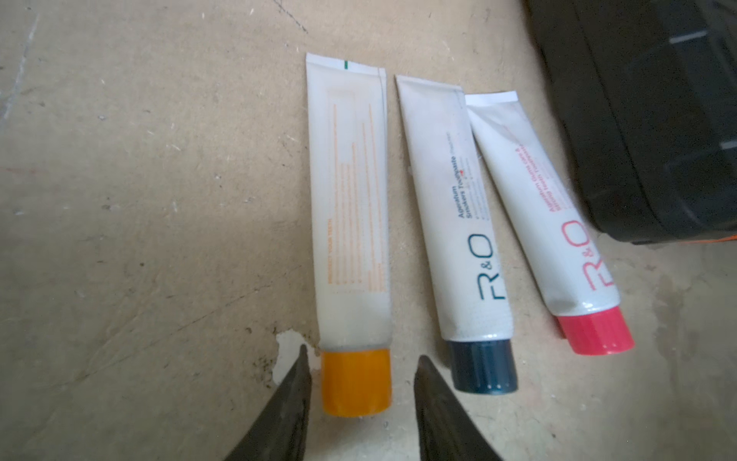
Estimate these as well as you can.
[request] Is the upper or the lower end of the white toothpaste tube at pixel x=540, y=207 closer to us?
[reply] lower
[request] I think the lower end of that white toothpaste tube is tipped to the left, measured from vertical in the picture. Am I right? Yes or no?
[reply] no
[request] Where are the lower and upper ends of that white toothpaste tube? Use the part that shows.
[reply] x=610, y=353 and x=480, y=85
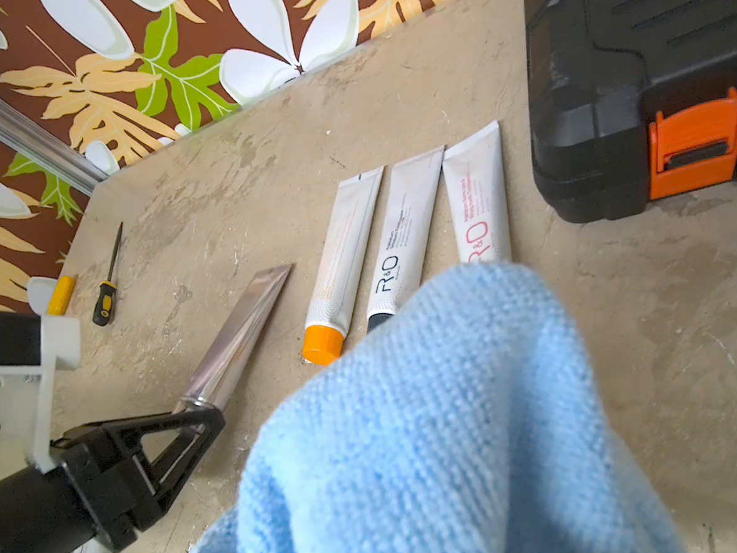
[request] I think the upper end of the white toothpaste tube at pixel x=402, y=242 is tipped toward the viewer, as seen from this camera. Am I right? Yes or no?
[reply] no
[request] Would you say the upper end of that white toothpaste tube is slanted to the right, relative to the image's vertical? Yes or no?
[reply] yes
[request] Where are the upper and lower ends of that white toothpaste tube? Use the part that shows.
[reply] x=423, y=139 and x=382, y=334
